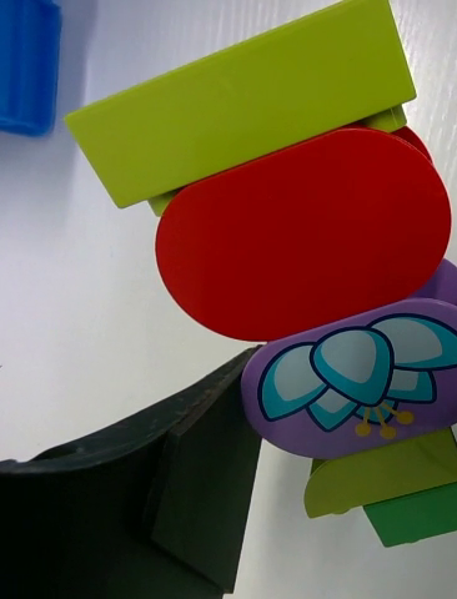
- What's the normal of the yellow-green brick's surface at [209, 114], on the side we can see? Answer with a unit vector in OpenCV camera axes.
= x=-0.23, y=0.47, z=-0.85
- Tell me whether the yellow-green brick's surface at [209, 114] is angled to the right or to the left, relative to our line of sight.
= Left.
